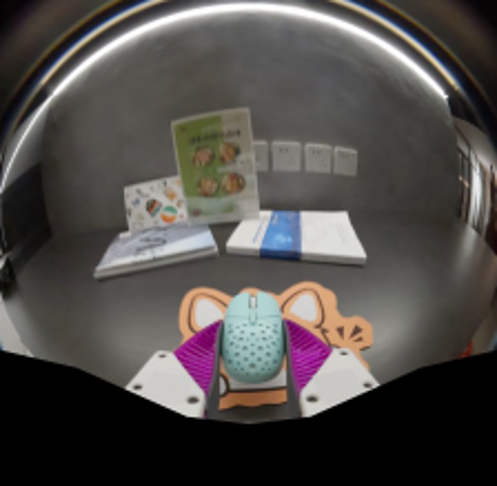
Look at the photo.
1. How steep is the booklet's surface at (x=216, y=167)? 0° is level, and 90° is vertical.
89°
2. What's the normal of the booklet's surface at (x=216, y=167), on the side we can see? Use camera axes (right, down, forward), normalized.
[0.00, 0.45, -0.89]
